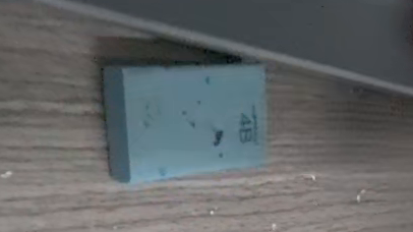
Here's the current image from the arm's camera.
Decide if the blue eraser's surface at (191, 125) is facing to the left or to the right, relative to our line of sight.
Right
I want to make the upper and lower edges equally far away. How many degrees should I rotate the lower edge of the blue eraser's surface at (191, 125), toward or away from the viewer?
0 degrees
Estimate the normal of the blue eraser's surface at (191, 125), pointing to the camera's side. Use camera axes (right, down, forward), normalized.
[0.64, 0.00, -0.77]
